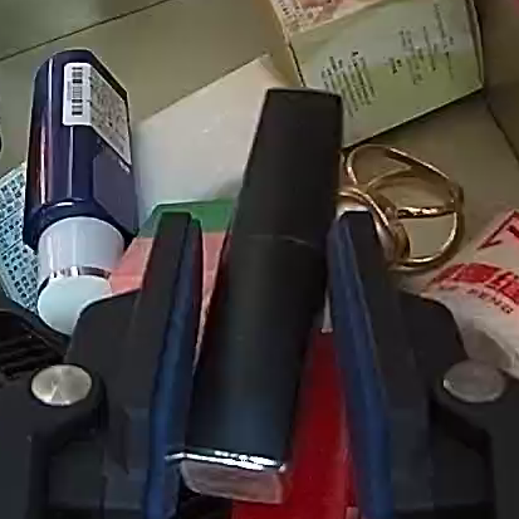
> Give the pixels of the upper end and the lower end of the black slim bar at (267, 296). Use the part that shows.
(314, 91) and (218, 498)
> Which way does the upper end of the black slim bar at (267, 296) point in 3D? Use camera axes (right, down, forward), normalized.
[0.20, -0.80, 0.56]
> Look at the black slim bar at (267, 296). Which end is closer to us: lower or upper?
Lower
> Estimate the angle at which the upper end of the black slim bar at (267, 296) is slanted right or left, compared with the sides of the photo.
13° right
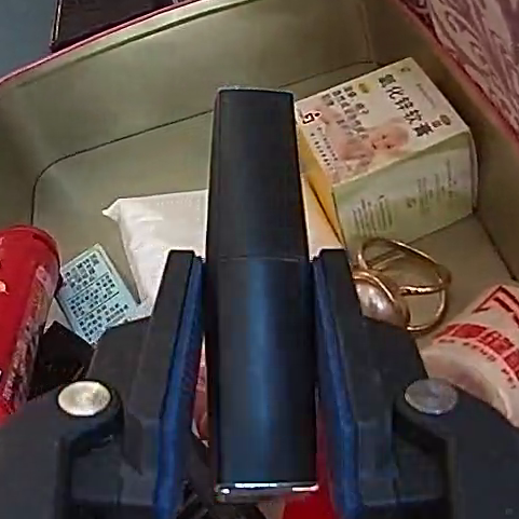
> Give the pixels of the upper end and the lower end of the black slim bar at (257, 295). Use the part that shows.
(253, 88) and (261, 501)
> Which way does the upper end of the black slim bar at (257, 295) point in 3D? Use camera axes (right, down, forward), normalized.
[-0.02, -0.92, 0.38]
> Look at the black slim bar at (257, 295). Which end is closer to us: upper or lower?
Lower
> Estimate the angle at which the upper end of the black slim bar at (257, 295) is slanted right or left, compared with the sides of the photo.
1° left
